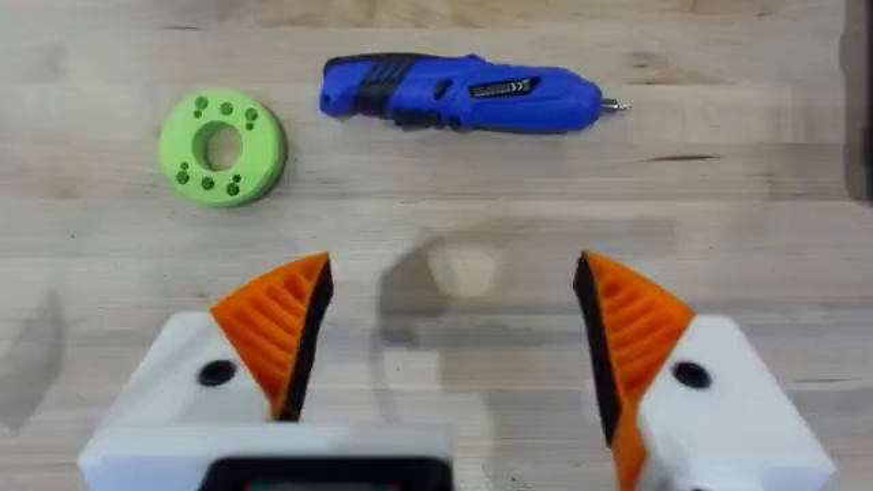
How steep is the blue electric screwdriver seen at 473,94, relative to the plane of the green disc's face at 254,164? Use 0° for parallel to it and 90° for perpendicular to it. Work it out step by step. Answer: Ends: left 321,77; right 627,112
Axis, right to left (right, down, forward): (-0.99, -0.12, 0.04)
Other normal: (-0.03, -0.02, -1.00)
Result: 1°
